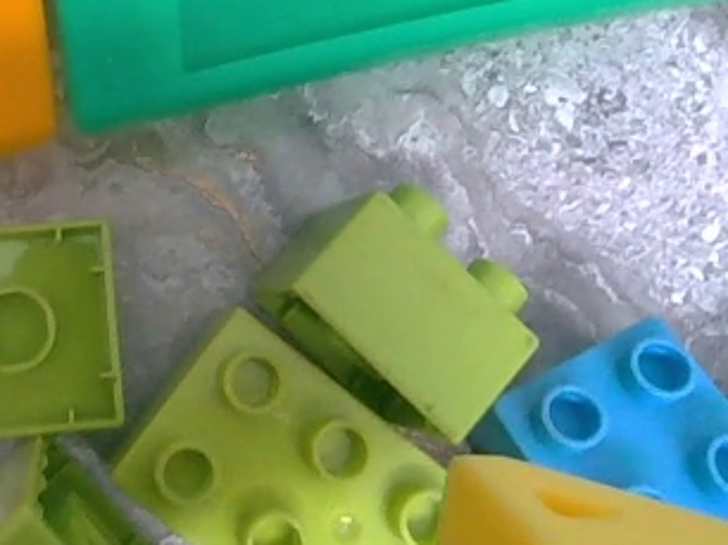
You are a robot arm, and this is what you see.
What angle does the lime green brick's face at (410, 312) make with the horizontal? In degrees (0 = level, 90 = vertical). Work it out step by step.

Normal (right, down, forward): (0.32, -0.04, -0.95)
Up: (0.32, -0.01, -0.95)
Result: 2 degrees

